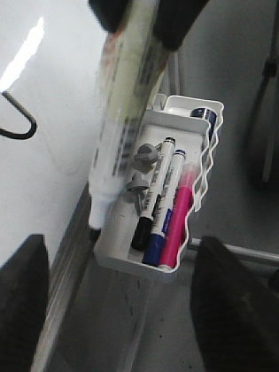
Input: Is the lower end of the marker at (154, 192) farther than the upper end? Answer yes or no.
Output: no
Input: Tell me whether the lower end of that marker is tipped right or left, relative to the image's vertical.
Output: left
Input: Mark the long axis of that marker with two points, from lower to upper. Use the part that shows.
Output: (137, 249) and (171, 137)
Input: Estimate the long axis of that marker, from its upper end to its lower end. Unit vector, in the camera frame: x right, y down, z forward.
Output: (-0.27, 0.79, -0.55)
